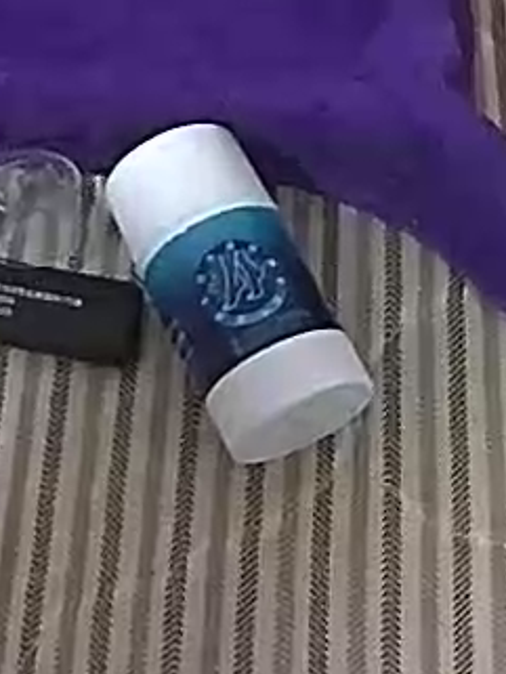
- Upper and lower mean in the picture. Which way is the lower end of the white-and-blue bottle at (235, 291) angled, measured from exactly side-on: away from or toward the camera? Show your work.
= Ends: lower (317, 446); upper (156, 135)
Axis, upper to lower (right, down, forward): x=0.43, y=0.83, z=-0.36
Result: toward the camera
